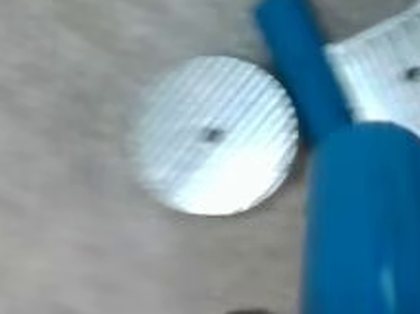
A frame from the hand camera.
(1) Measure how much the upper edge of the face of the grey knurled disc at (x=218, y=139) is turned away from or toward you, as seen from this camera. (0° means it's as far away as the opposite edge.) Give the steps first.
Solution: Normal (right, down, forward): [-0.21, -0.09, -0.97]
Result: 6° away.
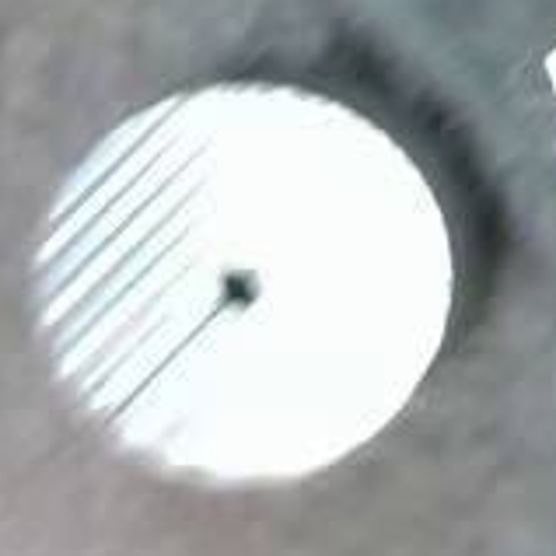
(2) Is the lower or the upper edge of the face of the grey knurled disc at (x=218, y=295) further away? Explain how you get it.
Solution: Normal (right, down, forward): [-0.27, 0.18, -0.95]
Result: Lower.
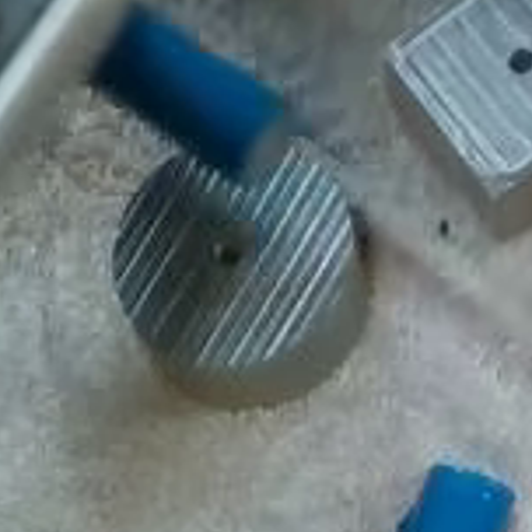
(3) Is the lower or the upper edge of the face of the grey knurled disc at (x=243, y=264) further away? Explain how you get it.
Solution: Normal (right, down, forward): [-0.19, -0.33, -0.92]
Result: Upper.
